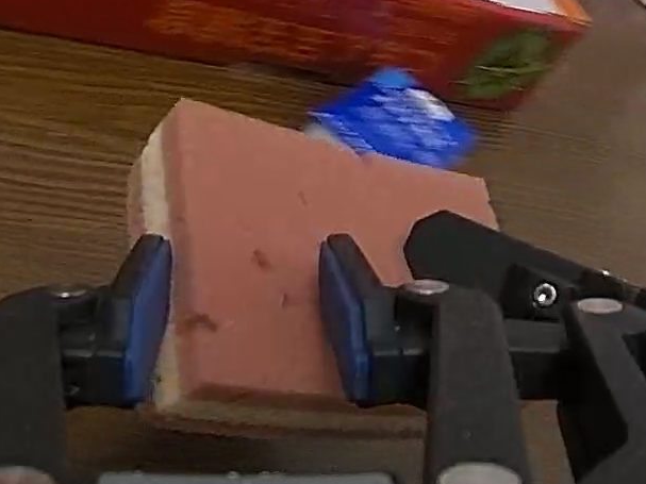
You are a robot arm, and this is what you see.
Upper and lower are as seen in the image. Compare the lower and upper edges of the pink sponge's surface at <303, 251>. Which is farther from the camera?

Upper

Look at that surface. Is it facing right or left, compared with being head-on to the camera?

Right

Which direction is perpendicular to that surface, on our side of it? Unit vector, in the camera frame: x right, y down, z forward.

(0.49, -0.50, -0.71)

